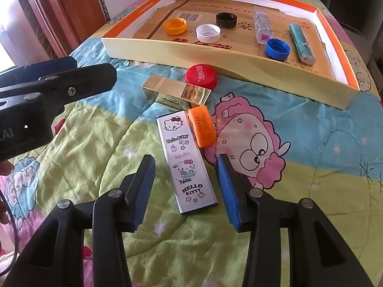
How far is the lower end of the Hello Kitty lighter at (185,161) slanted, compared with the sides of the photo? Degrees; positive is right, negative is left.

17

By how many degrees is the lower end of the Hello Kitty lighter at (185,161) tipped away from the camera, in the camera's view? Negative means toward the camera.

-21

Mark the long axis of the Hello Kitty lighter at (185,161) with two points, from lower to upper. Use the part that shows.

(199,209) and (171,113)

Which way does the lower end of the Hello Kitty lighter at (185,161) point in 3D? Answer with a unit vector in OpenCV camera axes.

(0.28, 0.86, -0.42)

